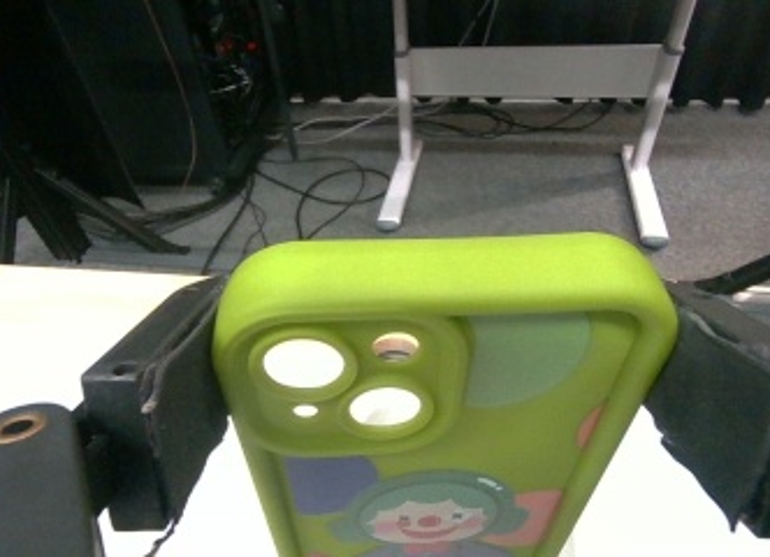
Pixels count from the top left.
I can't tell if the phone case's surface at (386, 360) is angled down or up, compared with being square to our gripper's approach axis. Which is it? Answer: down
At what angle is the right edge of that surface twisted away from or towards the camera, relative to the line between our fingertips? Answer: 3° away
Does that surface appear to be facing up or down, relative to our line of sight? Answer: down
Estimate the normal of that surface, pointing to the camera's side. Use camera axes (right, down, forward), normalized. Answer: x=0.05, y=0.59, z=-0.81
